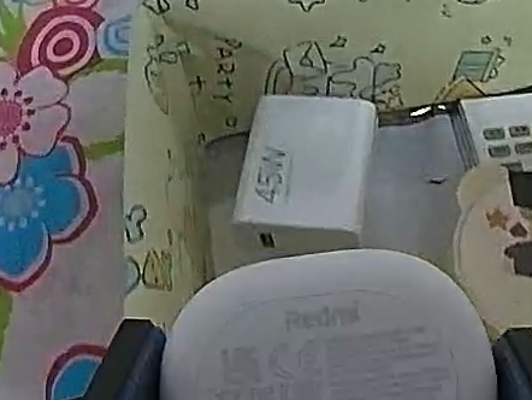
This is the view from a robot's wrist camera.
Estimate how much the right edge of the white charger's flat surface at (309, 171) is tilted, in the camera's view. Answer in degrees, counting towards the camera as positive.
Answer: 5
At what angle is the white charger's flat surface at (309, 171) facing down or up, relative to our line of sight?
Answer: 31 deg up
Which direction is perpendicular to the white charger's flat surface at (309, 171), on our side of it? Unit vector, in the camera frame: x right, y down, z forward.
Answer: [-0.13, -0.48, -0.87]
